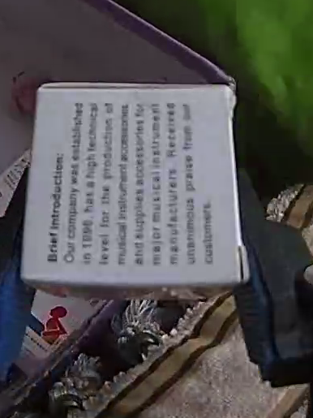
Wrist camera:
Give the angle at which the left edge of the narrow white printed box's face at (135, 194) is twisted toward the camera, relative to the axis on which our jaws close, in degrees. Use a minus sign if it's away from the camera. -3
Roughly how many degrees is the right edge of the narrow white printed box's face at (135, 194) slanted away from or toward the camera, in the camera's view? 3° toward
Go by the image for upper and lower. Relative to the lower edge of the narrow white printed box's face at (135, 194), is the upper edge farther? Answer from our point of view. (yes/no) yes
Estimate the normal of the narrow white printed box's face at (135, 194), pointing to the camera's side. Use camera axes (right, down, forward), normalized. (0.00, -0.27, -0.96)
